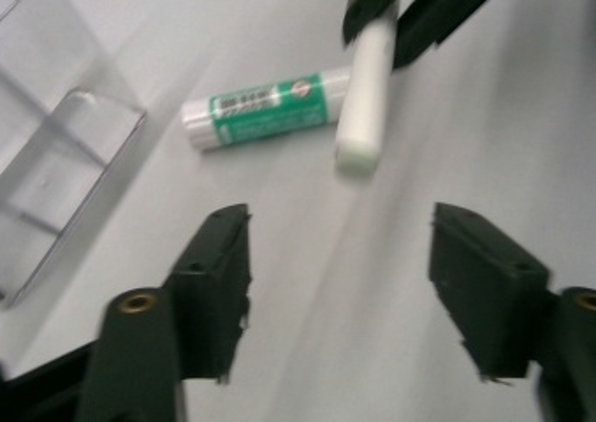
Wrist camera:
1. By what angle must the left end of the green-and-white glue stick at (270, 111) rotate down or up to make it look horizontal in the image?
turn it 14° up
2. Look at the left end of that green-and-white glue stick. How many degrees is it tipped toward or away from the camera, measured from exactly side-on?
1° away from the camera
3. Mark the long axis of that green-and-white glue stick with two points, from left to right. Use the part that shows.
(186, 131) and (353, 90)
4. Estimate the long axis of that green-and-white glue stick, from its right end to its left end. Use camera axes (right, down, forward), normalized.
[-0.97, 0.23, 0.02]
